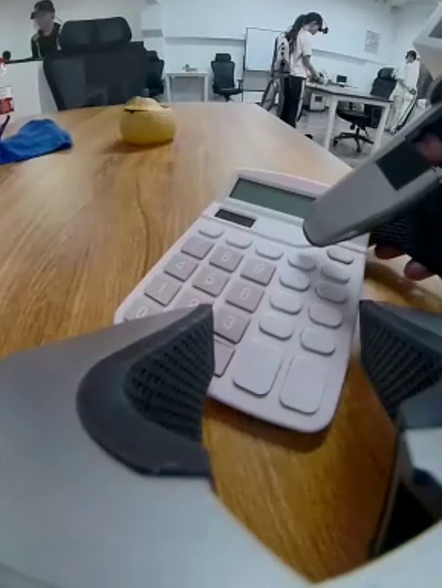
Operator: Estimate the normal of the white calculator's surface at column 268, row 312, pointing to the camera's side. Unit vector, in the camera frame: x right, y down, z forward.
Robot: [-0.15, -0.42, -0.89]
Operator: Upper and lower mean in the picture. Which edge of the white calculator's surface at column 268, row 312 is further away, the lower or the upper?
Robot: the upper edge
